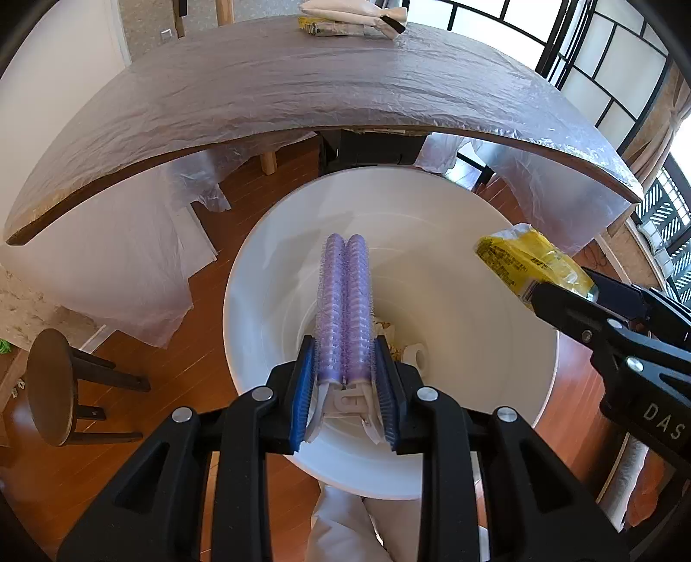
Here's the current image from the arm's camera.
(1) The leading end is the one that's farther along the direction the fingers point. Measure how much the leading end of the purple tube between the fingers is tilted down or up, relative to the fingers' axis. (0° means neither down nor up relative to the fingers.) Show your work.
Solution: Ends: upper 357,234; lower 358,383
Axis, lower to upper (right, down, forward): (0.02, -0.78, 0.63)
Fingers: (-0.02, -0.26, 0.97)
Result: up by 36 degrees
